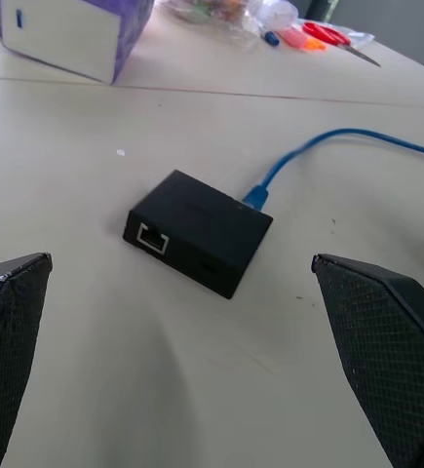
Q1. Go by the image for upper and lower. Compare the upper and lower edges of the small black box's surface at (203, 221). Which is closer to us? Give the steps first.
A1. Normal (right, down, forward): [0.32, -0.72, -0.61]
Result: lower

